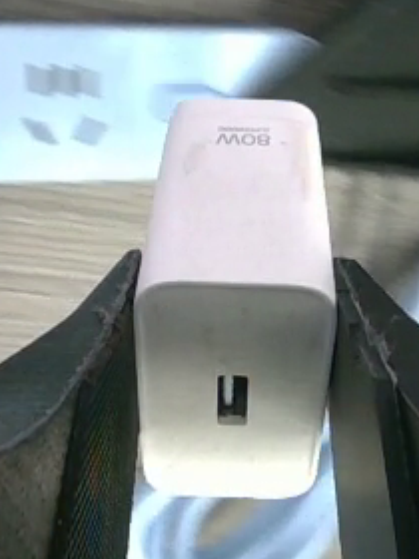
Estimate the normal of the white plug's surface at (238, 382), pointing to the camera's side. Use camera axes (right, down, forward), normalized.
(-0.08, 0.63, -0.77)
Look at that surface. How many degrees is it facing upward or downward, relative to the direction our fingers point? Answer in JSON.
{"direction": "up", "degrees": 19}
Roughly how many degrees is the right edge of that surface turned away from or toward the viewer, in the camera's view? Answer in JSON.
{"direction": "toward", "degrees": 4}
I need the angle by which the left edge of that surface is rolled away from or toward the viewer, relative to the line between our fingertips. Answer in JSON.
{"direction": "away", "degrees": 2}
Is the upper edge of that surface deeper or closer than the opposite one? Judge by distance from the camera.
closer
